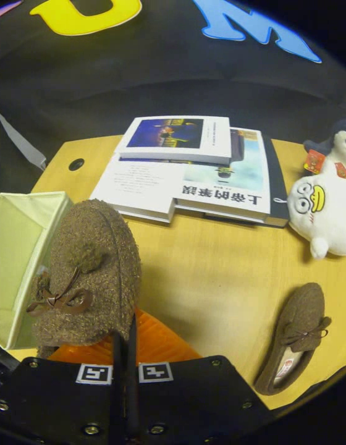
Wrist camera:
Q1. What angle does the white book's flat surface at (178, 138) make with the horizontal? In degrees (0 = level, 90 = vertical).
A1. 0 deg.

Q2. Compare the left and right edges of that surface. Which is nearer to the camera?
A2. Right.

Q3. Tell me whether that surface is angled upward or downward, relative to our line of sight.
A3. Up.

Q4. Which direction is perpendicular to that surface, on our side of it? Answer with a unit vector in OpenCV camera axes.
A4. (-0.14, -0.45, -0.88)

